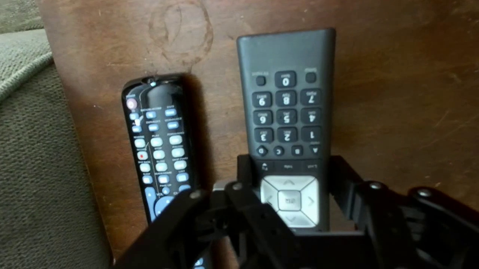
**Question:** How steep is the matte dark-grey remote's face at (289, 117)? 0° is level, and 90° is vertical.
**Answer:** 4 degrees

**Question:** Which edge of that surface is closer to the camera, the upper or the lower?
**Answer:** upper

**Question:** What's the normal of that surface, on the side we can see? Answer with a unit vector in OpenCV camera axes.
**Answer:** (-0.18, 0.28, -0.94)

